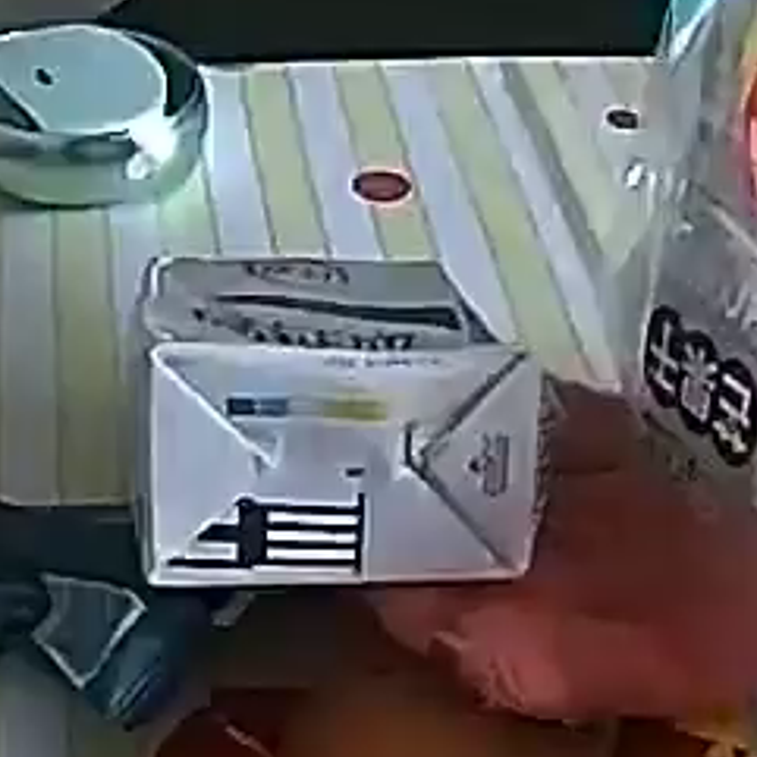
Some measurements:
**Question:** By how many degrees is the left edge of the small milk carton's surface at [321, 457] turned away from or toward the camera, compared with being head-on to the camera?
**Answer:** toward the camera by 7°

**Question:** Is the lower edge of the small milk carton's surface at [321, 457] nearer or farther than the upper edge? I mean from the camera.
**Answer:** farther

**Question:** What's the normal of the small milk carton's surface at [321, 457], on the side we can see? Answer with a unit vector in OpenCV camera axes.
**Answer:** x=0.14, y=0.16, z=-0.98

